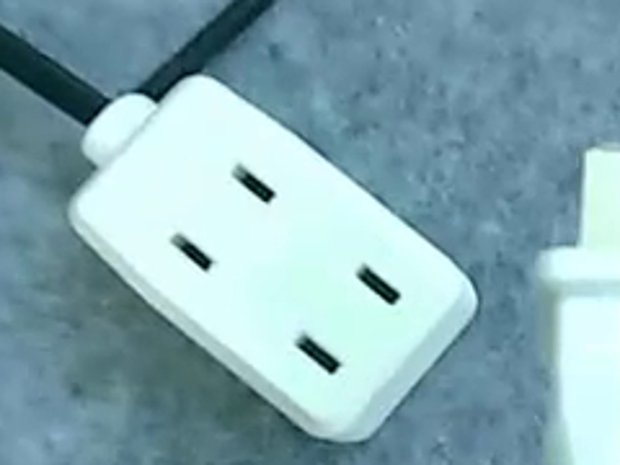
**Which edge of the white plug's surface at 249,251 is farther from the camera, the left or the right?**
left

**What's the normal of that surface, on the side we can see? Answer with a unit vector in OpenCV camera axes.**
[-0.24, -0.26, -0.94]

